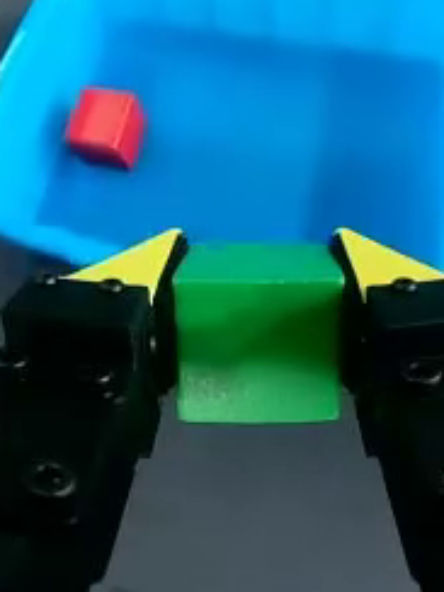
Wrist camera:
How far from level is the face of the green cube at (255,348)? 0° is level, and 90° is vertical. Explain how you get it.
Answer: Normal (right, down, forward): x=-0.02, y=0.30, z=-0.95
Up: x=-0.11, y=-0.17, z=-0.98
Result: 28 deg
